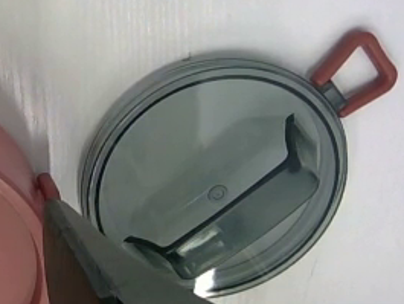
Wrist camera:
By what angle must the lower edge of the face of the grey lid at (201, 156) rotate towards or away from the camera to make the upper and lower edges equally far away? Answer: Turn it towards the camera by 24°.
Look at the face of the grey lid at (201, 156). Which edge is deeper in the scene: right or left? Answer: Right.
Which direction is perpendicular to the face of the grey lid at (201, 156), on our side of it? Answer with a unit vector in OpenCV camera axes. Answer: [0.34, 0.38, -0.86]
